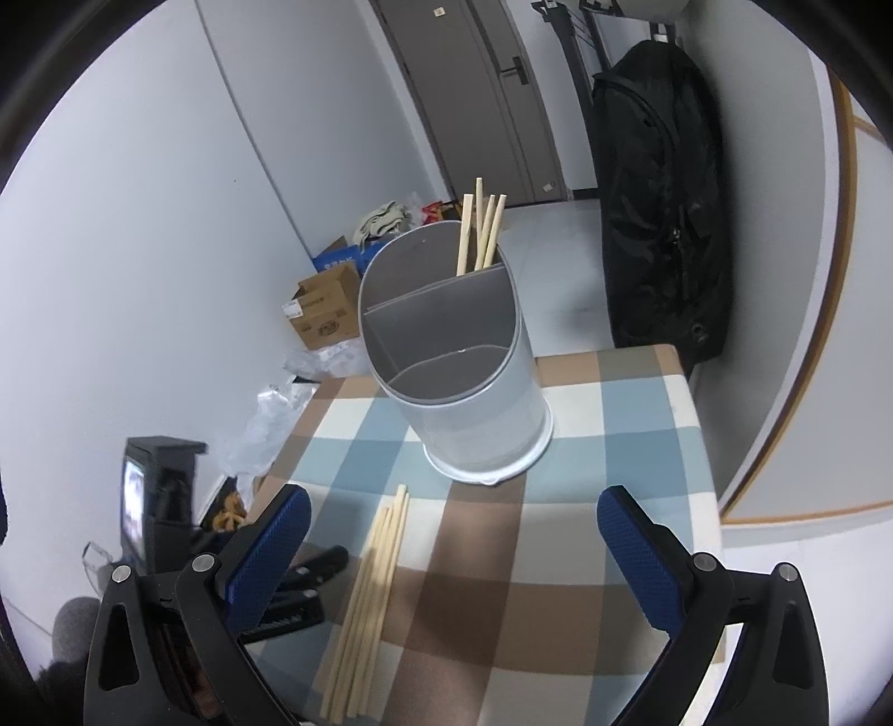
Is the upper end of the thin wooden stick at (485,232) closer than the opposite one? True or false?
true
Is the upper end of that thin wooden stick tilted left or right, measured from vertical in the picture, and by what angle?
right by 13 degrees
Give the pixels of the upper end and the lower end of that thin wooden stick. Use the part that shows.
(493,195) and (476,270)
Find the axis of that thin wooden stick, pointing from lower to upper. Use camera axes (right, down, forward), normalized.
(0.16, -0.79, -0.59)
